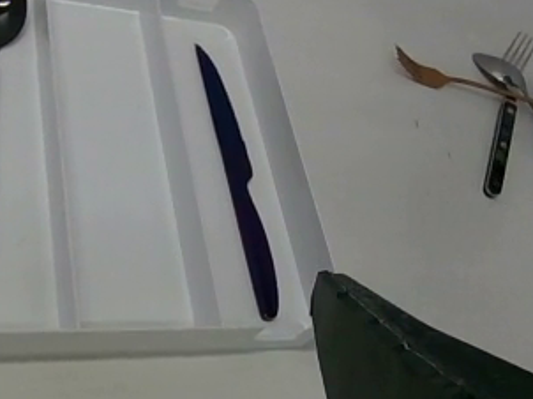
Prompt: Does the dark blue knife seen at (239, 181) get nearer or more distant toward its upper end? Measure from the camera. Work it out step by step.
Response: Ends: upper (204, 44); lower (275, 319)
Axis, lower to upper (right, down, forward): x=-0.24, y=-0.87, z=0.44
Result: more distant

